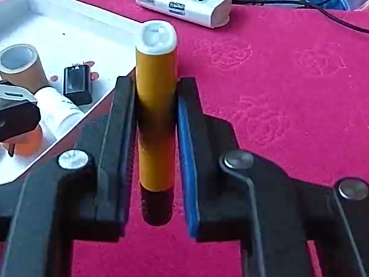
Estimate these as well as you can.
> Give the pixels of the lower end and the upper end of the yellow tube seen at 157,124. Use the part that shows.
161,225 and 153,21
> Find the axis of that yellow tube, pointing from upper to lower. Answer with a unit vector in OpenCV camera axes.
x=-0.01, y=0.73, z=0.68
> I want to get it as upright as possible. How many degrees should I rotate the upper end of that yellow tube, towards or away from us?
Turn it 7° towards us.
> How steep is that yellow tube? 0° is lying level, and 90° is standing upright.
80°.
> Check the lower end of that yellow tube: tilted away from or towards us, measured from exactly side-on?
Away.
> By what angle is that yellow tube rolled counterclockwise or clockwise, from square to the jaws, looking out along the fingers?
2° CCW.
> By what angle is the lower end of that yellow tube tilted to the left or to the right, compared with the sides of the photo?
2° right.
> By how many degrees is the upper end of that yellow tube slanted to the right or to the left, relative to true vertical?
8° right.
